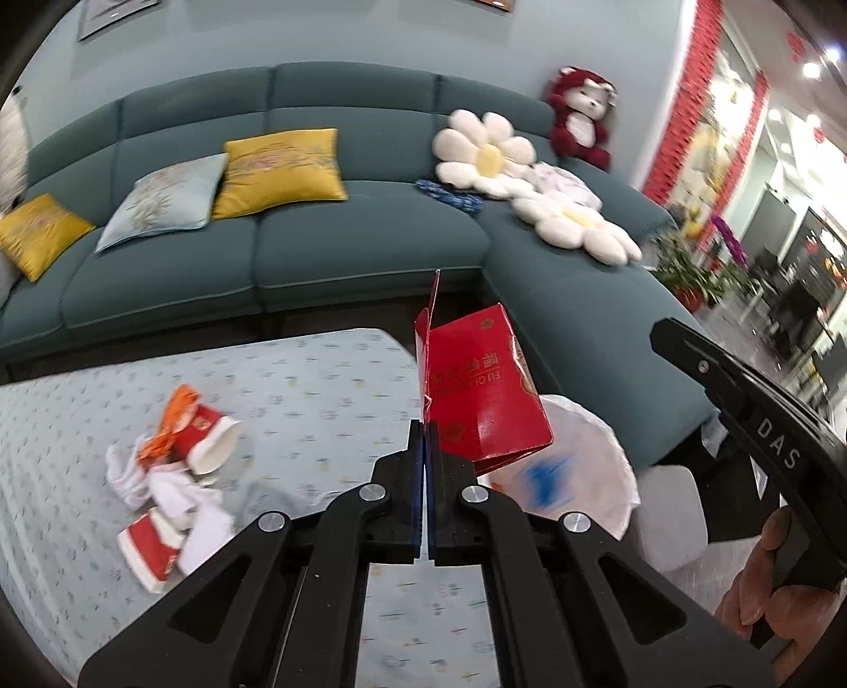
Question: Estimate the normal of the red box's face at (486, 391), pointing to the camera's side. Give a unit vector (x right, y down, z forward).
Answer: [-0.26, -0.65, -0.71]

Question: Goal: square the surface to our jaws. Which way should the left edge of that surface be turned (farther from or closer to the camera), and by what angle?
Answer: turn it closer to the camera by 16 degrees

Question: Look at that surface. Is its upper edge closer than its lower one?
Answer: no

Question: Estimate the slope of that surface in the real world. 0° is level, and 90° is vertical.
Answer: 25 degrees

